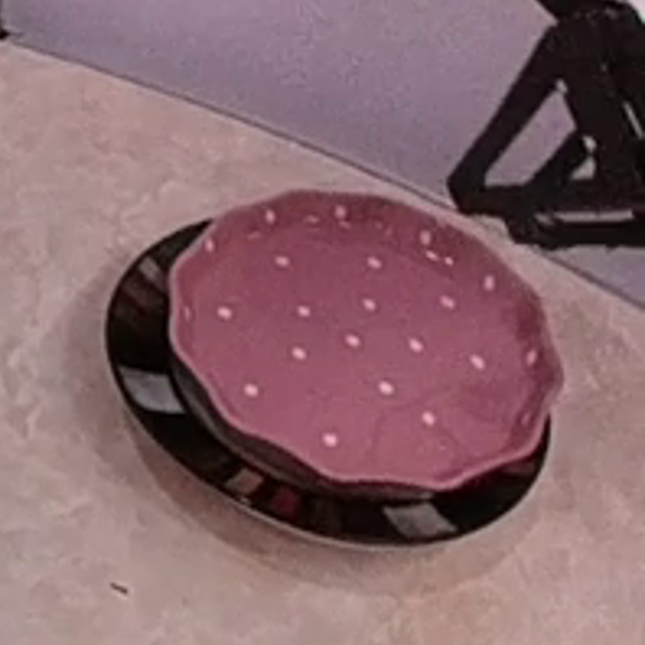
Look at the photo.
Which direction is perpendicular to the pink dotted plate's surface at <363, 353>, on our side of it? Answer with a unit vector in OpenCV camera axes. x=0.13, y=-0.72, z=-0.68
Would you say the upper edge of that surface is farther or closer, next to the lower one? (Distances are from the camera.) Farther
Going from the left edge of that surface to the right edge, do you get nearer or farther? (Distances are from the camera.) Farther
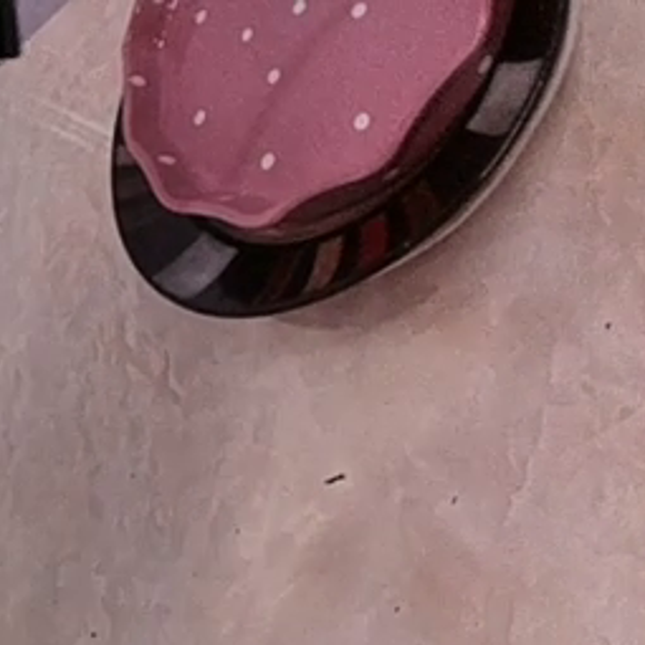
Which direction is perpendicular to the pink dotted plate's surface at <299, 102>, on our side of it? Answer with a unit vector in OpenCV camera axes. x=-0.64, y=-0.30, z=-0.70
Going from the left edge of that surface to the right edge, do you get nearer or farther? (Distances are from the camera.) Nearer
